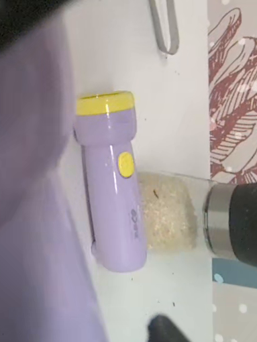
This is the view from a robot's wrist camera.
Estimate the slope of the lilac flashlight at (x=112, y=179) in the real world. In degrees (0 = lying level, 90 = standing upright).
2°
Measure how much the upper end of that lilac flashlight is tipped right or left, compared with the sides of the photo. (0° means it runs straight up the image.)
7° left
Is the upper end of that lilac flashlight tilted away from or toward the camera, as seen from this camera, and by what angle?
17° toward
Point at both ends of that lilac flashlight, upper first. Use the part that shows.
(x=100, y=94) and (x=124, y=272)
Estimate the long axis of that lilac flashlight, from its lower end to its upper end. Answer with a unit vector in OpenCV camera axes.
[-0.11, -0.96, -0.26]
